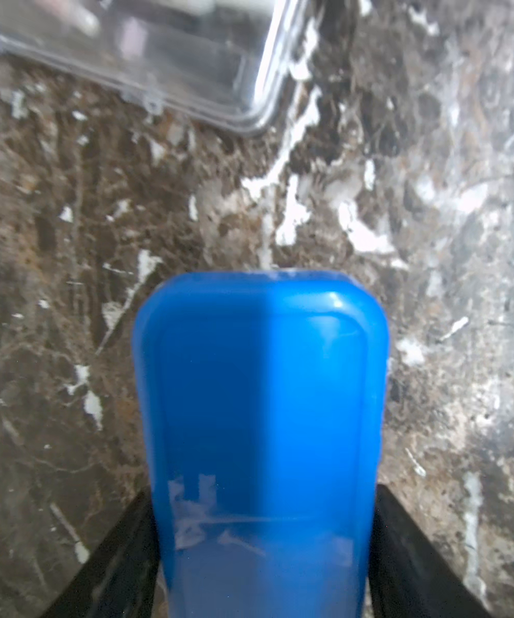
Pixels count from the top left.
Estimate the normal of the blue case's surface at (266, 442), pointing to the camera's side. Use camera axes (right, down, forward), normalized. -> [-0.01, 0.27, -0.96]
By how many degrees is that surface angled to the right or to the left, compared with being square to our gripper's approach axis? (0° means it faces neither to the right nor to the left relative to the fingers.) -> 0 degrees.
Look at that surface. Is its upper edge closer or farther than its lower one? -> Closer.
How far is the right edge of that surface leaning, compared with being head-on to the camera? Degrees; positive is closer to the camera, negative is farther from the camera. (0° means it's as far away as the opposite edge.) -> -1
